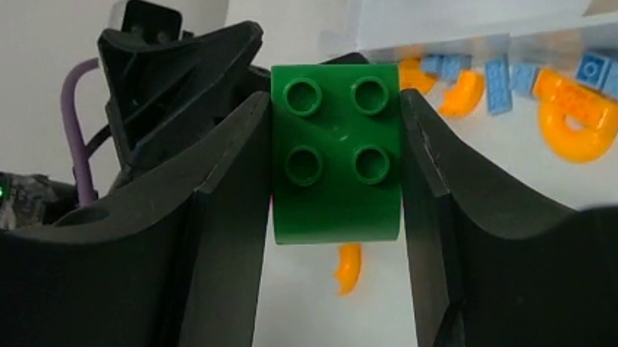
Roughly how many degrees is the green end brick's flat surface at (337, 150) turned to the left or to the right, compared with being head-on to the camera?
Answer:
0 degrees
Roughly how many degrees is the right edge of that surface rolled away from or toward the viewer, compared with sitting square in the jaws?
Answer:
Away by 3 degrees
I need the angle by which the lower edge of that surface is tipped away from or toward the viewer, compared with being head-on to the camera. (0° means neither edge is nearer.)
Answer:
Away by 5 degrees
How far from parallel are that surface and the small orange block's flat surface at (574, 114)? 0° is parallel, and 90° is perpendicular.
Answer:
66 degrees
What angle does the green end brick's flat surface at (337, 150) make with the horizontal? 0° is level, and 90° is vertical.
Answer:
61 degrees
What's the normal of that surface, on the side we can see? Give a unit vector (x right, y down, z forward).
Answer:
(-0.05, 0.12, -0.99)
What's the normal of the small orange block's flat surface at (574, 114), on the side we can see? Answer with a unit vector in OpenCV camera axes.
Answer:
(-0.93, 0.15, -0.34)
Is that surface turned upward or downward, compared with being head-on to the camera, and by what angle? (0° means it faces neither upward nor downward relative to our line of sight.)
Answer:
Down by 11 degrees
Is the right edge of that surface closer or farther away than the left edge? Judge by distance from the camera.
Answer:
Closer
